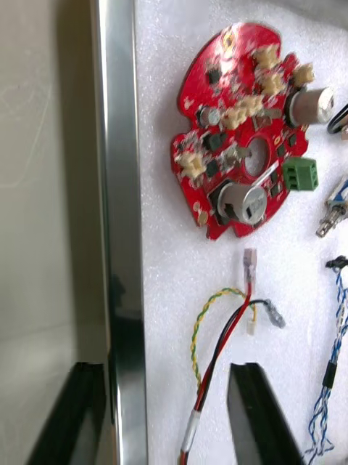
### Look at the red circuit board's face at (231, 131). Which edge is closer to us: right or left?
The left edge

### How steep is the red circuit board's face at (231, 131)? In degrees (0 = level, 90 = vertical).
9 degrees

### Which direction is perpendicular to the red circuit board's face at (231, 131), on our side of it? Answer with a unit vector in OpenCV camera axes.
[0.58, 0.27, -0.77]

